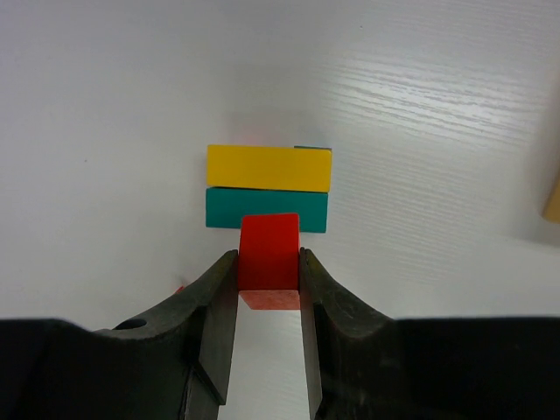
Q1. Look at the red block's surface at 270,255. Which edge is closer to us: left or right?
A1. the right edge

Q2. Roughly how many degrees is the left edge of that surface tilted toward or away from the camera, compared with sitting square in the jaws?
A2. 5 degrees away from the camera

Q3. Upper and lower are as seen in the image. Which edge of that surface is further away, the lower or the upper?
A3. the upper edge

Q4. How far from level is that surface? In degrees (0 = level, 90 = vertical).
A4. 43 degrees

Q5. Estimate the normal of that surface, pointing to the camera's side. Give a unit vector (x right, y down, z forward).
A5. x=-0.11, y=-0.57, z=-0.82

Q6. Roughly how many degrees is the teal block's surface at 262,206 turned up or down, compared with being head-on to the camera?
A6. 8 degrees down

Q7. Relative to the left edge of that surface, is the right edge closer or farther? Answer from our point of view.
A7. closer

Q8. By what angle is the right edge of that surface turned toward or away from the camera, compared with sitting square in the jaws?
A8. 5 degrees toward the camera

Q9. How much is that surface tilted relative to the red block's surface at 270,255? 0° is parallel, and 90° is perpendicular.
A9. 43 degrees

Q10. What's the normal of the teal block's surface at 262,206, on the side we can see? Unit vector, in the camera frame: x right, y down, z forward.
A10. x=-0.09, y=0.14, z=-0.99

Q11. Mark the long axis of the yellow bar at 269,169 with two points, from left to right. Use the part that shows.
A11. 207,168 and 331,169

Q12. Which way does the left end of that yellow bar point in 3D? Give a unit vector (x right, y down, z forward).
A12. x=-0.99, y=-0.02, z=0.10

